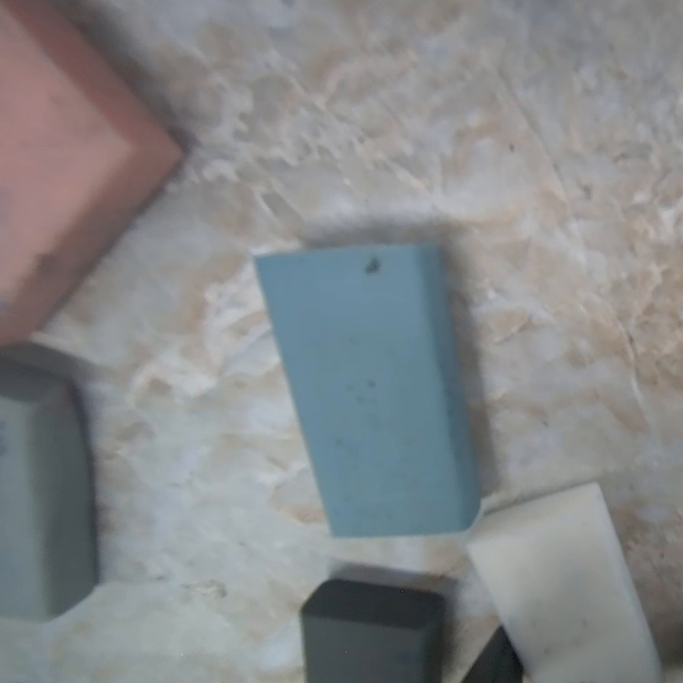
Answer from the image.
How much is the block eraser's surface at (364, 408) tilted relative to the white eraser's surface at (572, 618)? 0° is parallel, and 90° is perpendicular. 4°.
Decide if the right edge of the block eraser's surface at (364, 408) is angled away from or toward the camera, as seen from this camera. Toward.
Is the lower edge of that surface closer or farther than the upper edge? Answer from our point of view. Farther.
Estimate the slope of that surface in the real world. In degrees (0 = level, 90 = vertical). 0°.
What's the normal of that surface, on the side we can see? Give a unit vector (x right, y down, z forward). [-0.50, 0.24, -0.83]
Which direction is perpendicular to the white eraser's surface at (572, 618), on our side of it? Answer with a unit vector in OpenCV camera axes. [-0.48, 0.18, -0.86]
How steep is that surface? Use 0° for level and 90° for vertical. 3°.
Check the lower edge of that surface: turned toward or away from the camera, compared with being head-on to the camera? Away.
